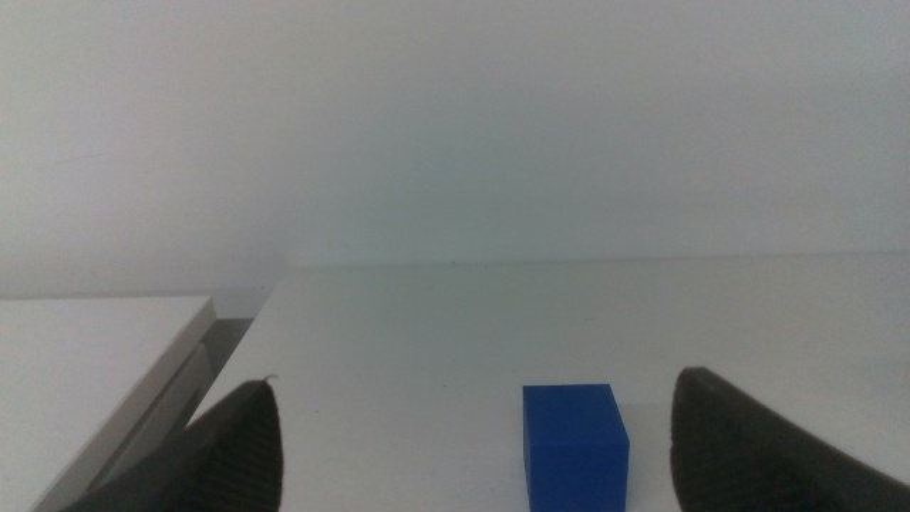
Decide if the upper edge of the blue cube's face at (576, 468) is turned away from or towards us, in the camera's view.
towards
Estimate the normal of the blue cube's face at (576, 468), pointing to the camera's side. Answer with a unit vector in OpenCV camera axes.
(-0.04, 0.46, -0.89)
